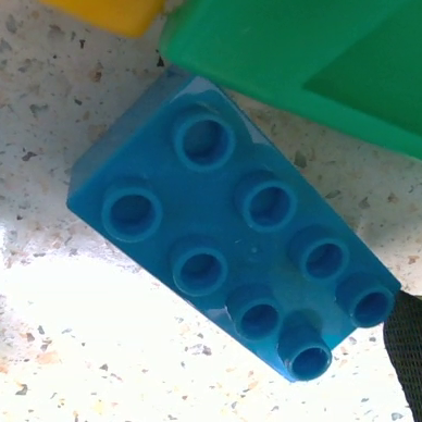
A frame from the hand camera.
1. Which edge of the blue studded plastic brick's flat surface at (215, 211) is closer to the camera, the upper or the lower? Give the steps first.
Normal (right, down, forward): x=0.26, y=0.45, z=-0.86
Result: upper
